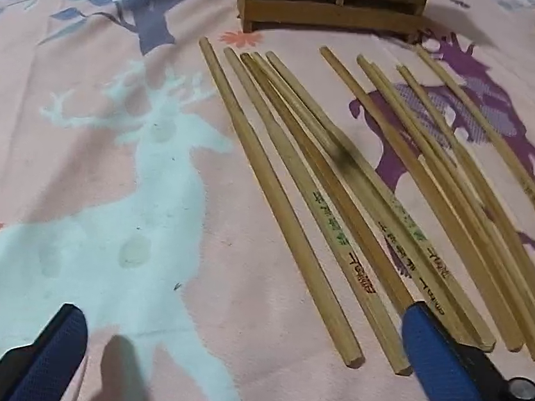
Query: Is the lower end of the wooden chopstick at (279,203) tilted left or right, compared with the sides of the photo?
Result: Right.
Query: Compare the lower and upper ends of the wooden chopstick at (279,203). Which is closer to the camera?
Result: The lower end.
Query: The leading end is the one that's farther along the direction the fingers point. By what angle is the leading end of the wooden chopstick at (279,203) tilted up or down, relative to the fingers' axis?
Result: Up by 38 degrees.
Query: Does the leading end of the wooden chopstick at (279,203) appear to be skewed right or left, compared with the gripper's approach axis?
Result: Left.
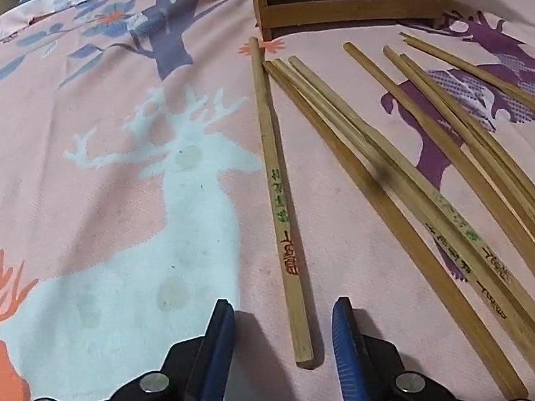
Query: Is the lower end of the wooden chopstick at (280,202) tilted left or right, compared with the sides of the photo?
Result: Right.
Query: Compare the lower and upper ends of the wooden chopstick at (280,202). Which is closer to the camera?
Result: The lower end.
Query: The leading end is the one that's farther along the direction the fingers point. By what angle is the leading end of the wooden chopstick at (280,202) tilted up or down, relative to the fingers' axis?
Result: Up by 39 degrees.
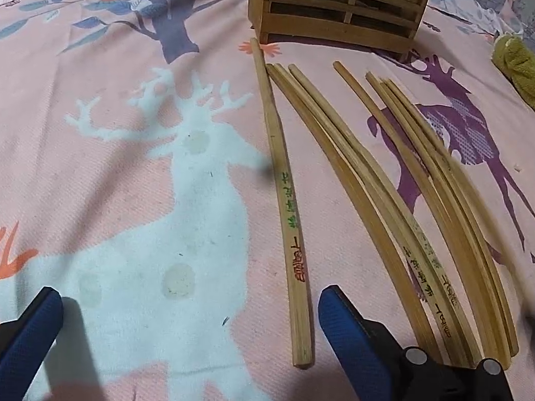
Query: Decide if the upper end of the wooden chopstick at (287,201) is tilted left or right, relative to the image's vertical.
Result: Left.
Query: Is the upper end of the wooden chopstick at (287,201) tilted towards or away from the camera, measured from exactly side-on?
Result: Away from the camera.
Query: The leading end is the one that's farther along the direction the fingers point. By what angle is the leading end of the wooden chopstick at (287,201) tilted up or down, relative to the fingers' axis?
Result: Up by 43 degrees.
